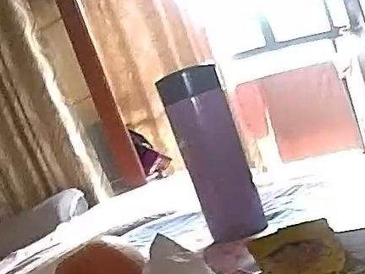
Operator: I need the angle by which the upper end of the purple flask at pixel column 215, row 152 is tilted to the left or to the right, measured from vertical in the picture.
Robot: 18 degrees left.
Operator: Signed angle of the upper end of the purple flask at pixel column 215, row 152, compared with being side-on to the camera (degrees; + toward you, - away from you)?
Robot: 4
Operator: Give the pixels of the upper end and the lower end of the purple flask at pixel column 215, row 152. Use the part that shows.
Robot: column 187, row 68 and column 244, row 238
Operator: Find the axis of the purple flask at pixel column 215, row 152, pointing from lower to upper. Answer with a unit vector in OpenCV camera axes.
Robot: x=-0.33, y=-0.94, z=-0.01
